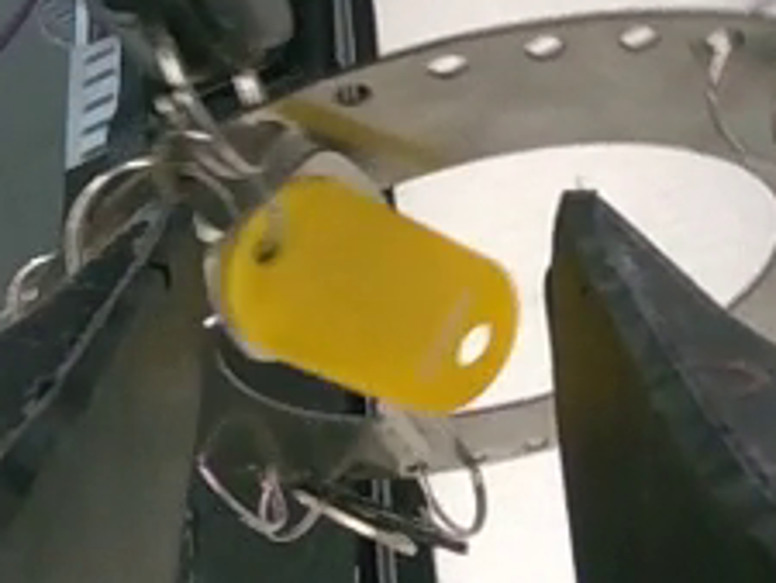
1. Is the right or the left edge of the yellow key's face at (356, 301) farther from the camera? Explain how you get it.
Normal (right, down, forward): x=0.53, y=0.38, z=-0.76
Result: Right
